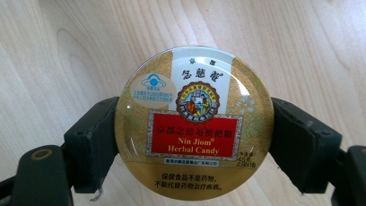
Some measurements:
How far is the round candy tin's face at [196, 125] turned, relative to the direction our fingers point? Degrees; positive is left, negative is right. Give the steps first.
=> Normal (right, down, forward): (0.07, 0.19, -0.98)
Fingers: (-0.04, -0.33, 0.94)
Result: -2
